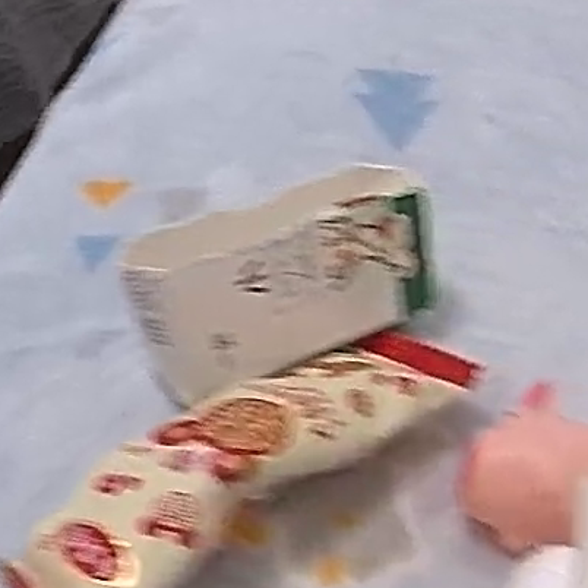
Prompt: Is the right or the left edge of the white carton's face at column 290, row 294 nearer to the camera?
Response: the left edge

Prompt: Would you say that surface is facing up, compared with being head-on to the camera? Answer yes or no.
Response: no

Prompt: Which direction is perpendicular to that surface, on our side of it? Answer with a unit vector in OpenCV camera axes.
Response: (0.52, 0.23, -0.82)

